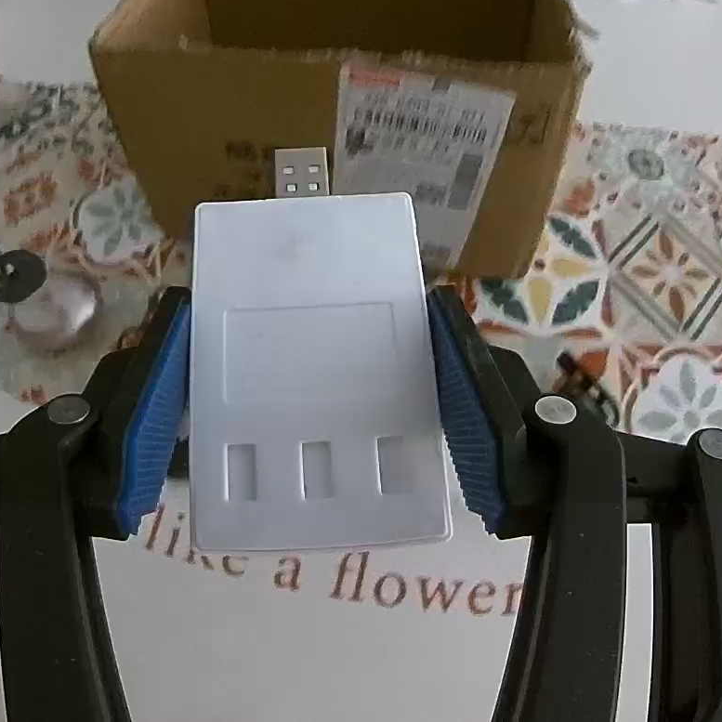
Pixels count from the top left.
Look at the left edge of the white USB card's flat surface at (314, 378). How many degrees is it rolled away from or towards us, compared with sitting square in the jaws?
away by 2 deg
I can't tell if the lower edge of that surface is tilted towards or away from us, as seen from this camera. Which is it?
towards
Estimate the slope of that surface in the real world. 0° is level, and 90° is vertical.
12 deg
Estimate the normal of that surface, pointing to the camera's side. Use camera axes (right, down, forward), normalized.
x=0.05, y=-0.25, z=-0.97
